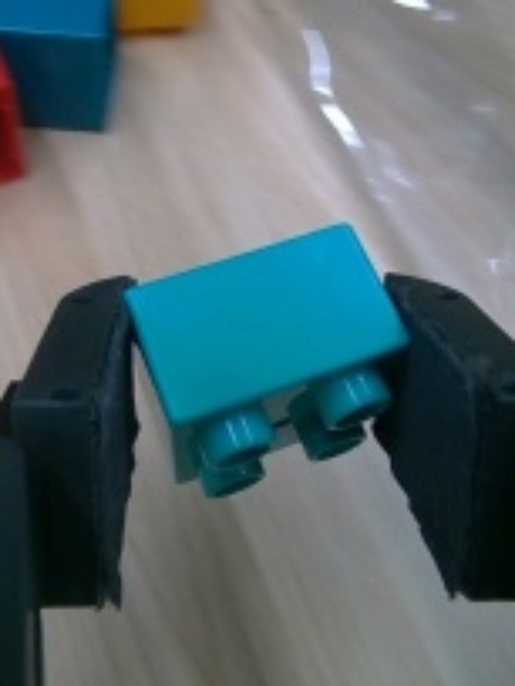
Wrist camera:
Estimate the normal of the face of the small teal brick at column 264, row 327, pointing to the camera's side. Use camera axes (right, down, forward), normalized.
(0.09, -0.40, -0.91)
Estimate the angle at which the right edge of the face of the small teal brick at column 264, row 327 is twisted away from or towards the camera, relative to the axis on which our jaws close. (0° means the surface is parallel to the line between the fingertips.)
1 degree away from the camera.
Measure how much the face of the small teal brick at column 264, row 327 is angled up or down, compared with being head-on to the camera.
25 degrees up.
